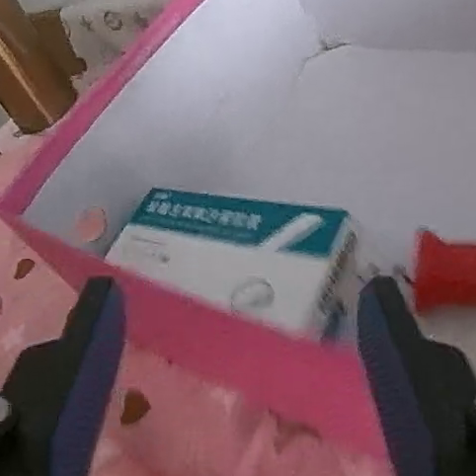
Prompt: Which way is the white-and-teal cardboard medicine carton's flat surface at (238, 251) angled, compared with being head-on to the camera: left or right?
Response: left

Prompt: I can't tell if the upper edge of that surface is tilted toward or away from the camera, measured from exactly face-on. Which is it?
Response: away from the camera

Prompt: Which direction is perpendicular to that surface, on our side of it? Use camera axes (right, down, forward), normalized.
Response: x=-0.43, y=-0.55, z=-0.71

